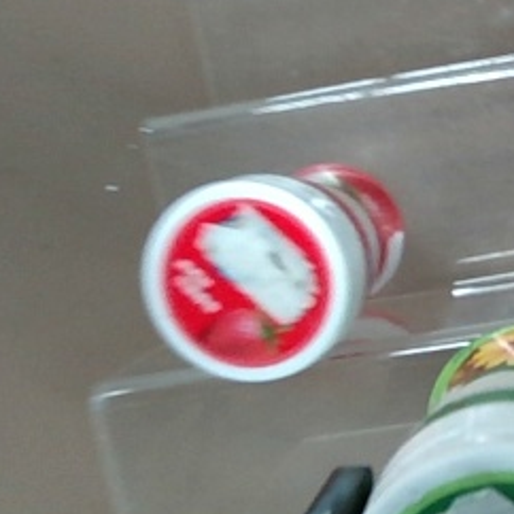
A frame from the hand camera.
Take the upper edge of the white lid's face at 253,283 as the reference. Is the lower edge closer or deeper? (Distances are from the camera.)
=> Deeper
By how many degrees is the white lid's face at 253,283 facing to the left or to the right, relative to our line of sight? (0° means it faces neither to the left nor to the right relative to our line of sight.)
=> To the left by 20°
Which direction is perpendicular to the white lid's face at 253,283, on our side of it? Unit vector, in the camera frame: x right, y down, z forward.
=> (-0.34, 0.18, -0.92)
